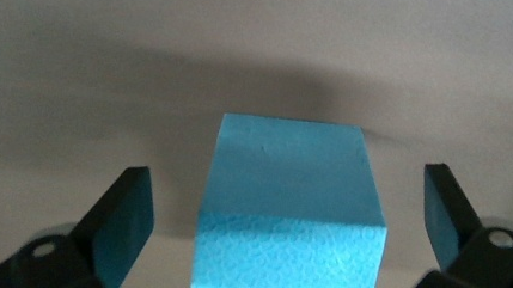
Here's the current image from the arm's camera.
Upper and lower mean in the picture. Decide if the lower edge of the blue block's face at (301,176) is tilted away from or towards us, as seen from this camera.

Towards

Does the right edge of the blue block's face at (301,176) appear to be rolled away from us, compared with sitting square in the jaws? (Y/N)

Y

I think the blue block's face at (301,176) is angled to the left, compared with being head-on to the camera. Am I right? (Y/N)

N

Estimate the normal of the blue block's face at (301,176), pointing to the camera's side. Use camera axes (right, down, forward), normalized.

(0.10, -0.86, -0.50)

